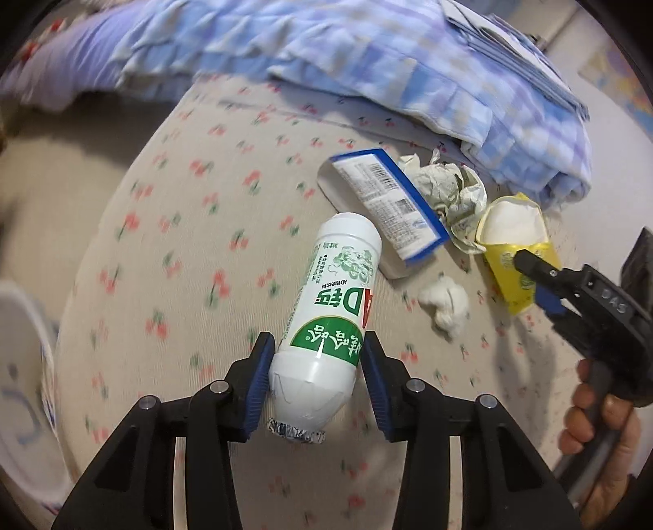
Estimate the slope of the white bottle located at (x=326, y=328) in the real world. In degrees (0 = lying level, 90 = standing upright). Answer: 7°
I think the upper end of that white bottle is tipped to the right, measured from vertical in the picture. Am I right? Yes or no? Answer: yes
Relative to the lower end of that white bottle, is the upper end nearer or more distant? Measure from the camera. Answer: more distant
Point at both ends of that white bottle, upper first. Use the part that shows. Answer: (x=358, y=214) and (x=290, y=440)
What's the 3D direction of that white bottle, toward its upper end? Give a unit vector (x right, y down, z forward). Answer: [0.26, -0.77, 0.58]
